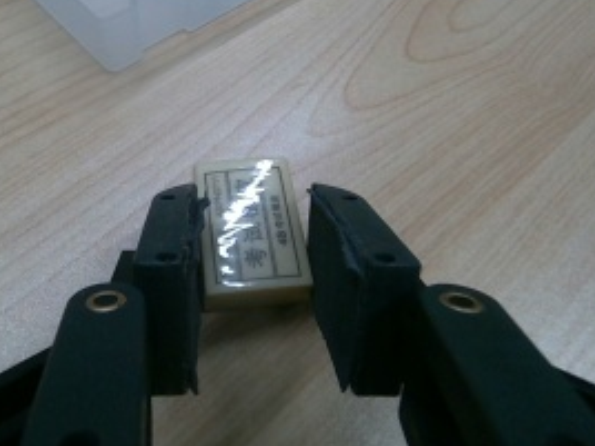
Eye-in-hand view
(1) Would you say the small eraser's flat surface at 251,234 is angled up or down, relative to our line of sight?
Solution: up
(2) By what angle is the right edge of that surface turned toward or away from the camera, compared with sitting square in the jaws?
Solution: 0 deg
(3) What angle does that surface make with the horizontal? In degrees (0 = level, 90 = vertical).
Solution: 0 deg
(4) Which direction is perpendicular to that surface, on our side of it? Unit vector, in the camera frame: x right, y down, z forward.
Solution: x=0.17, y=-0.46, z=-0.87
